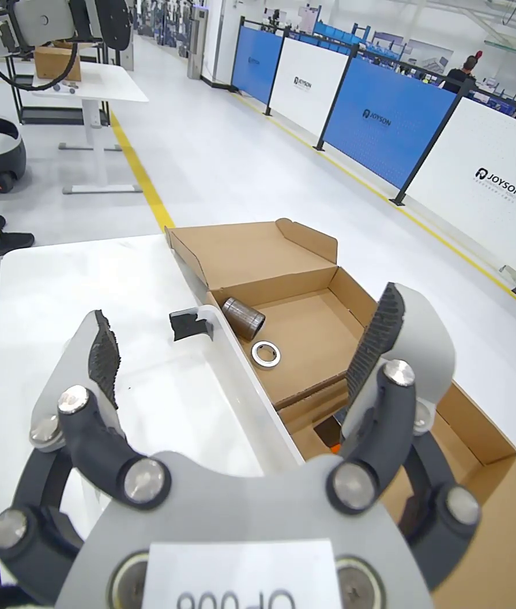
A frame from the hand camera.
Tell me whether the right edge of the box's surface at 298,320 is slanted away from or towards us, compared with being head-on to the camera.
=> Away
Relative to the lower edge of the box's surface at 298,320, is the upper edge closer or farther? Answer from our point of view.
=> Farther
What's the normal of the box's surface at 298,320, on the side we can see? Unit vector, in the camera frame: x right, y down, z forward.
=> [0.24, -0.65, -0.72]
